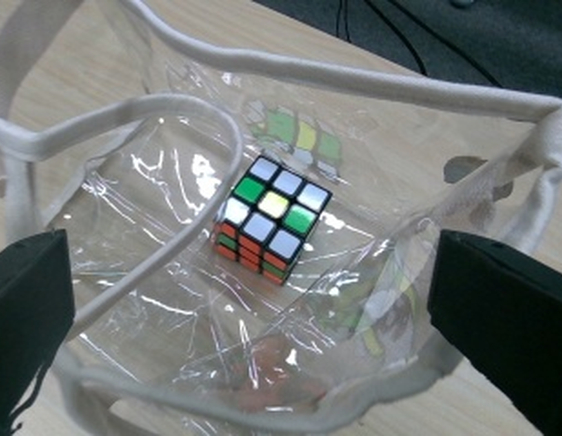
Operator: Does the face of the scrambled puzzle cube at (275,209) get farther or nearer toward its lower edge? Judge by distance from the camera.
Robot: Nearer
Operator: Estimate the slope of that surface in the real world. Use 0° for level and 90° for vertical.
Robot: 2°
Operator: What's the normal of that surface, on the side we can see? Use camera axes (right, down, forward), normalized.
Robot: (0.14, -0.40, -0.91)
